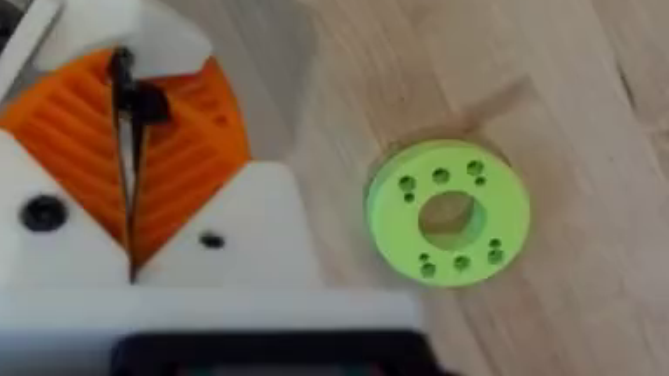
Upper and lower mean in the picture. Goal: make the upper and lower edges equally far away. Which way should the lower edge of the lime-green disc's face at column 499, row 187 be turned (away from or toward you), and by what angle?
turn it 23° toward me
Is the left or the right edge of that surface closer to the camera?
left
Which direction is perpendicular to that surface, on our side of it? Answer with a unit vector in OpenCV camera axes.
(0.18, 0.38, -0.91)
